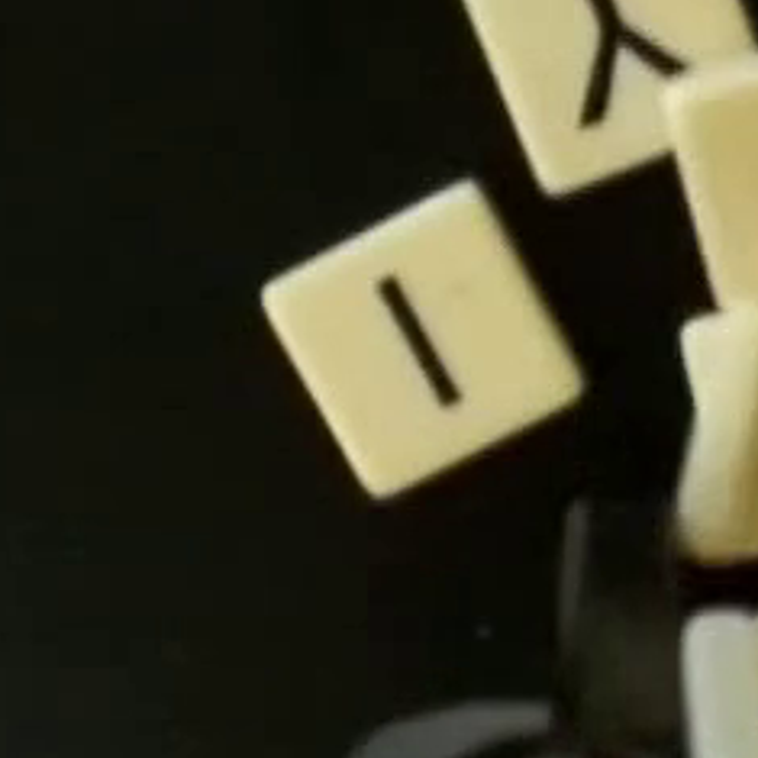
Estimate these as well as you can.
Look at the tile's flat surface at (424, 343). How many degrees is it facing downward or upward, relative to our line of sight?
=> Down by 11°
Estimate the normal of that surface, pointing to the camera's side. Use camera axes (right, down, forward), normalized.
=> (-0.14, 0.21, -0.97)
